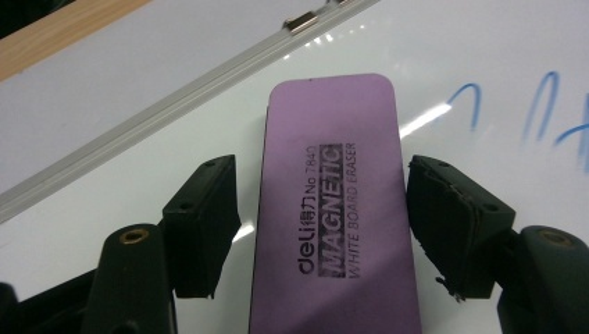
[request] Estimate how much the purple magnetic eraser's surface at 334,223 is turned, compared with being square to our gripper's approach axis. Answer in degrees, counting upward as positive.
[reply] 41
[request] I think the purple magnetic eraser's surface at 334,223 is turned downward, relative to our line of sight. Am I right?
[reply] Nope.
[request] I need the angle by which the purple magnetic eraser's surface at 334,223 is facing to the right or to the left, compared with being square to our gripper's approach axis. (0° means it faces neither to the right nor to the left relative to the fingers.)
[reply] 6 degrees to the left.
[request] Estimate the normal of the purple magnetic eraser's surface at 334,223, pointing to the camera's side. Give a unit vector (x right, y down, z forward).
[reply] [-0.08, -0.38, -0.92]
